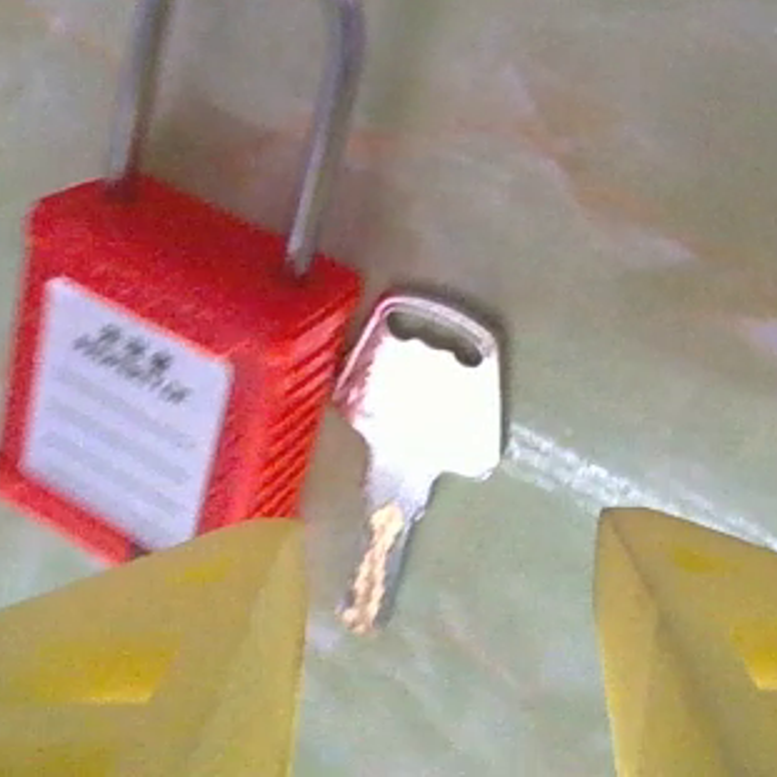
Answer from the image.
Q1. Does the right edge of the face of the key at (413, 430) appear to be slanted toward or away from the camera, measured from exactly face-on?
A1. Toward.

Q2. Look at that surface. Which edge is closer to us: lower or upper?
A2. Upper.

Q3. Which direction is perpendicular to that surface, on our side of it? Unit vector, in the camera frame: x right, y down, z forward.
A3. [-0.41, 0.41, -0.81]

